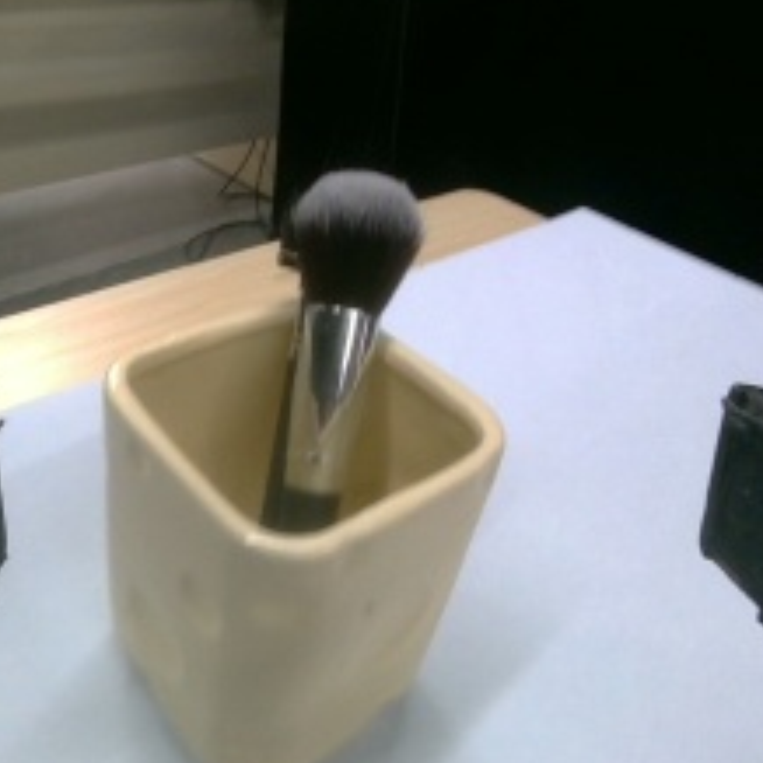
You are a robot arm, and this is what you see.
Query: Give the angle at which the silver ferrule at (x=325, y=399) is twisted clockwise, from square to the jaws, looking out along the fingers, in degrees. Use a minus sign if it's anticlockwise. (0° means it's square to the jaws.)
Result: 10
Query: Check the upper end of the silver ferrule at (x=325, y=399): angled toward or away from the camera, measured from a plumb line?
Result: Away.
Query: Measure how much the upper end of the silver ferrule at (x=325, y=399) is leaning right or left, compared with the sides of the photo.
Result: 10 degrees right.
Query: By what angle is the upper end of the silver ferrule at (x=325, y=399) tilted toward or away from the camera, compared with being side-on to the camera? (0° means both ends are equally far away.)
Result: 5 degrees toward.
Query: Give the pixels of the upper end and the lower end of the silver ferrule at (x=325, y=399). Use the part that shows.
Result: (x=341, y=306) and (x=309, y=492)
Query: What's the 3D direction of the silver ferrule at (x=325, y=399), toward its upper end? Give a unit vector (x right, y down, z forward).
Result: [0.17, -0.98, -0.05]
